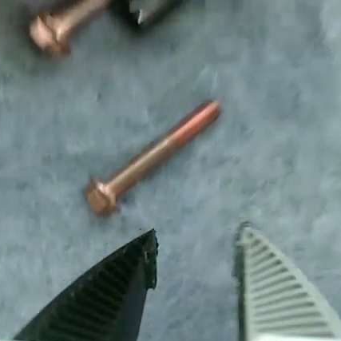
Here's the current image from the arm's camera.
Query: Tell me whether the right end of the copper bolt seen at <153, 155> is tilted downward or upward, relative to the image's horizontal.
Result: Upward
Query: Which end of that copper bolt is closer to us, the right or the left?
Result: The left end
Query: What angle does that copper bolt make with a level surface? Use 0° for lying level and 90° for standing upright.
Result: 1 deg
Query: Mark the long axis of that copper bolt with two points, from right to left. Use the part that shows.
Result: <218, 103> and <89, 206>
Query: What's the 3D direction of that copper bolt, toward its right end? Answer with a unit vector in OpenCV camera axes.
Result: x=0.76, y=-0.62, z=0.17
